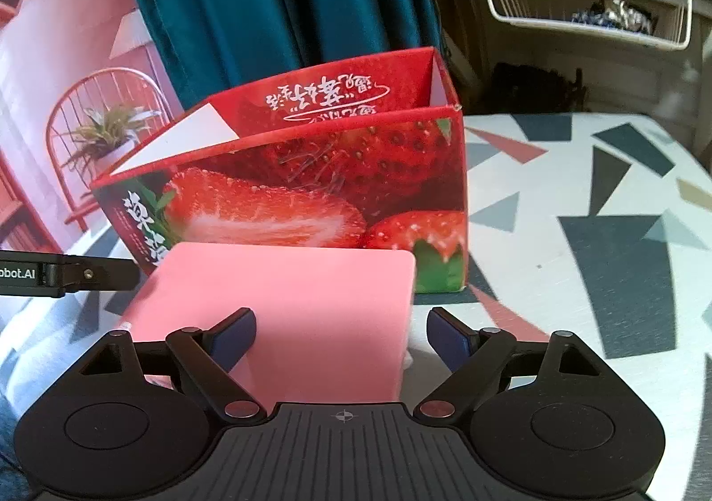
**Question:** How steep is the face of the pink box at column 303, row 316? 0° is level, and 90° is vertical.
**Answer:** 6 deg

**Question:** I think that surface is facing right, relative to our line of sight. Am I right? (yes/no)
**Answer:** no

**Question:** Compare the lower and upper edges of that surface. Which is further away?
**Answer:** upper

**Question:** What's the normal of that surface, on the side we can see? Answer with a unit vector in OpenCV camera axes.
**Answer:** [-0.18, -0.68, -0.71]

